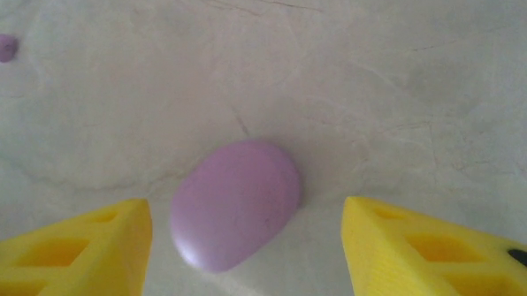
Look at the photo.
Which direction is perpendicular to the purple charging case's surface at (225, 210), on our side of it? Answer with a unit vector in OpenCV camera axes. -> x=-0.43, y=0.17, z=-0.88
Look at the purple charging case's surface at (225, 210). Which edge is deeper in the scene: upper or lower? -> the lower edge
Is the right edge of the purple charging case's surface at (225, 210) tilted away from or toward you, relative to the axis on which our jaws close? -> toward me
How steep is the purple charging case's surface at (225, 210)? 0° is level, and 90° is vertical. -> 3 deg
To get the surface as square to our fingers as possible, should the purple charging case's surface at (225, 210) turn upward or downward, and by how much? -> turn it 26 deg downward
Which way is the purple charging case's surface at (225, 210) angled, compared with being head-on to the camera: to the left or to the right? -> to the left
